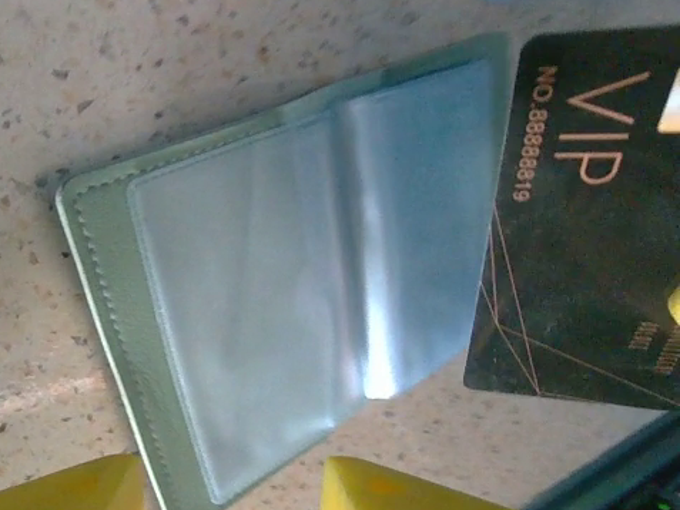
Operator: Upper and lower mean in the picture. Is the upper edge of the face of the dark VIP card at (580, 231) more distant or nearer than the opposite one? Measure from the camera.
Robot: Nearer
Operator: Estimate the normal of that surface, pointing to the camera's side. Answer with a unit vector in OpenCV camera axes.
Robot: [-0.16, 0.55, -0.82]
